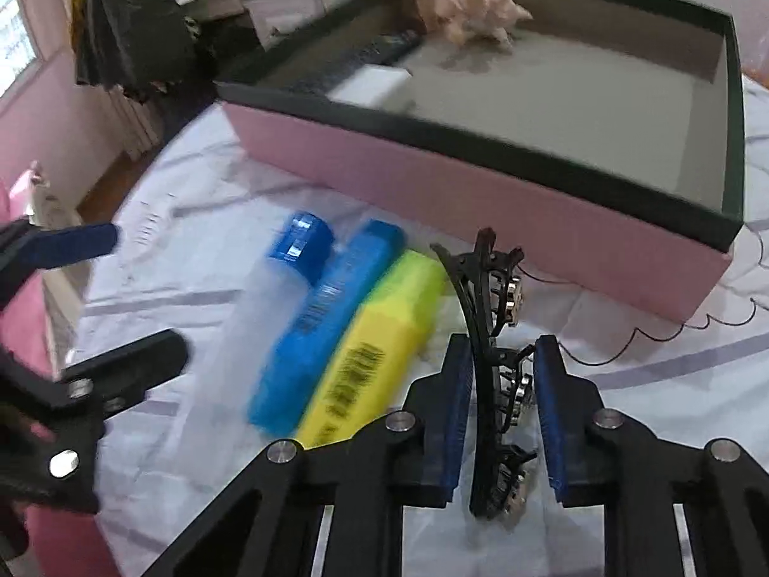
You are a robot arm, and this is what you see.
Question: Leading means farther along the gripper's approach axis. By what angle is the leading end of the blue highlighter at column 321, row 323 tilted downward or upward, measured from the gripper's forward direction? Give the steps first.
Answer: Ends: upper column 387, row 218; lower column 263, row 431
Axis, lower to upper (right, down, forward): x=0.47, y=-0.80, z=0.39
Fingers: x=0.28, y=-0.35, z=0.90
Result: 37 deg upward

